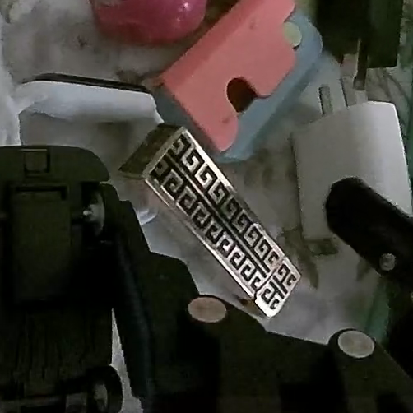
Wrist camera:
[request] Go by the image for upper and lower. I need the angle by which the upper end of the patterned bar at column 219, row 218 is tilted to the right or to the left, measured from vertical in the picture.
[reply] 40 deg left
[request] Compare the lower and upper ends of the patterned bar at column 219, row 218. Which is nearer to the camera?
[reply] Upper
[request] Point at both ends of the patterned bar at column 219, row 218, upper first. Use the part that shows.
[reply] column 148, row 134 and column 288, row 302
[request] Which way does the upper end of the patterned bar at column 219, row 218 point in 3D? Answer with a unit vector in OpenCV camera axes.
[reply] (-0.54, -0.63, -0.55)
